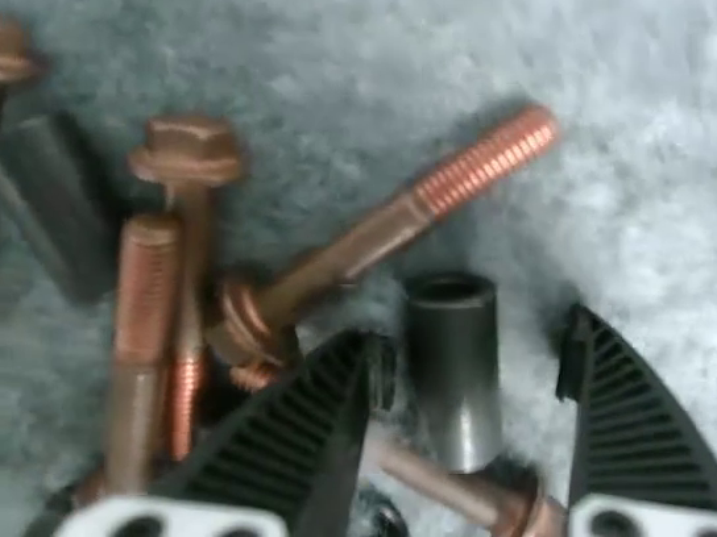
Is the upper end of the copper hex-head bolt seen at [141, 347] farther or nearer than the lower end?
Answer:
Nearer
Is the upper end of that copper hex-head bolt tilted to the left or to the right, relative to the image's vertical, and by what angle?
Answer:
Right by 6 degrees
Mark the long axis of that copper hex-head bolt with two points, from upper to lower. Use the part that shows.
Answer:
[156, 214] and [126, 493]
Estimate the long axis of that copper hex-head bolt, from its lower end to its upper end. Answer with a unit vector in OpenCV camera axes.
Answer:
(0.19, -0.90, -0.38)
